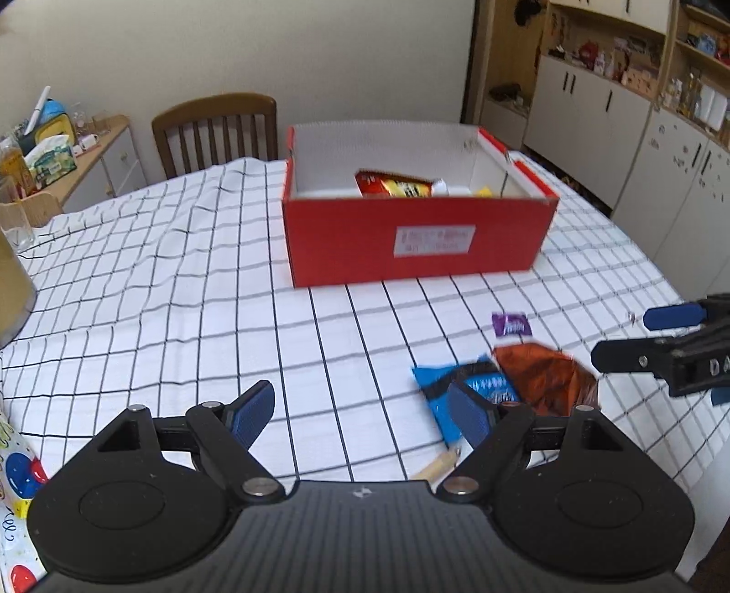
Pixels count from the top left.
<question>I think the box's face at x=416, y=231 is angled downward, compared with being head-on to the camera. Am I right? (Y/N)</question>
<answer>Y</answer>
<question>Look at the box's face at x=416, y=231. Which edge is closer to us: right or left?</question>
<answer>left</answer>
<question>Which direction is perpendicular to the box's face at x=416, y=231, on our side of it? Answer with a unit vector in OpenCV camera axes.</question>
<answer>[0.15, 0.76, -0.63]</answer>
